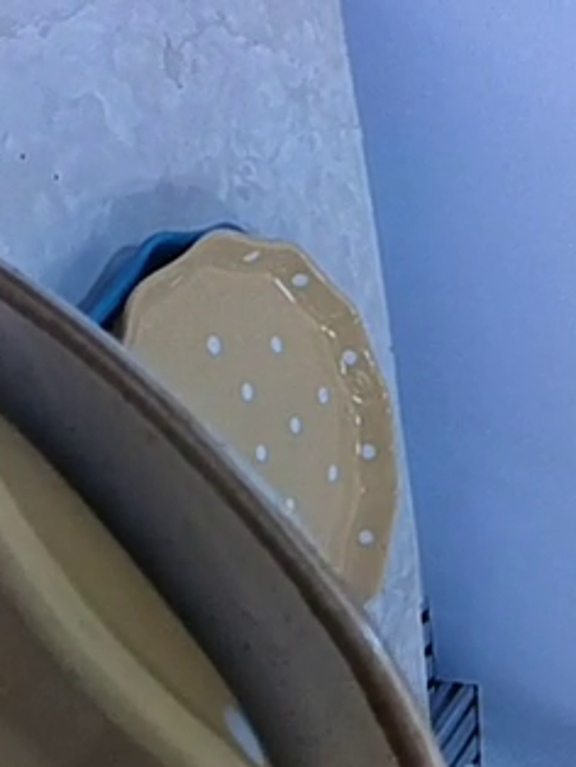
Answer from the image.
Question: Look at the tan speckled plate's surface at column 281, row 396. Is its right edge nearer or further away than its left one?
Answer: further away

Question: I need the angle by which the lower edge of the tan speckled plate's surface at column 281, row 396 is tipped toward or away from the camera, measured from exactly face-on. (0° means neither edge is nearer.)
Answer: 3 deg toward

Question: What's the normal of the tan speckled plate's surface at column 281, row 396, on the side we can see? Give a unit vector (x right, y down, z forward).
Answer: x=0.80, y=-0.04, z=-0.60

